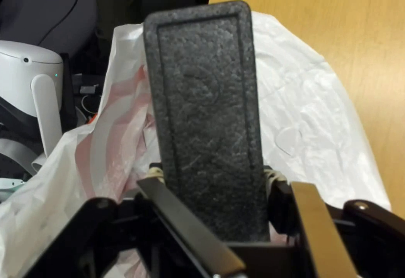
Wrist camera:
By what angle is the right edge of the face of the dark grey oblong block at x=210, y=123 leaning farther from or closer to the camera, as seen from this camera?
farther from the camera by 7 degrees

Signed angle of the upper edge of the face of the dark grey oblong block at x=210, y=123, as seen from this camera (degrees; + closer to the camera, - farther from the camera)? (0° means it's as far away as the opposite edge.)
6

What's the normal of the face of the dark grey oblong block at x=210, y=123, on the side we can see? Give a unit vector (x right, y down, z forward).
[0.09, 0.16, -0.98]

